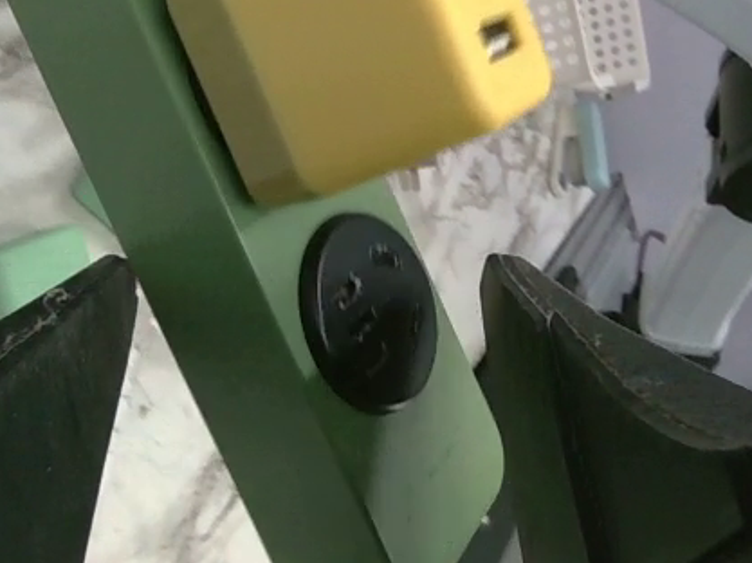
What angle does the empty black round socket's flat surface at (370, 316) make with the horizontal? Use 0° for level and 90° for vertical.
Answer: 10 deg
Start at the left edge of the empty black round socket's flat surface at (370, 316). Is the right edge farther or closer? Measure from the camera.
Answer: farther
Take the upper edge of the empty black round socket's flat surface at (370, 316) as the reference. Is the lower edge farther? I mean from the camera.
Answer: no
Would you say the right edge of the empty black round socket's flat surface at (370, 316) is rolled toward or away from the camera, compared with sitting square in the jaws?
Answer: away
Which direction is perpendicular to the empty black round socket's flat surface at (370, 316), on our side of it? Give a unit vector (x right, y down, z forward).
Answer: [0.74, -0.18, -0.64]
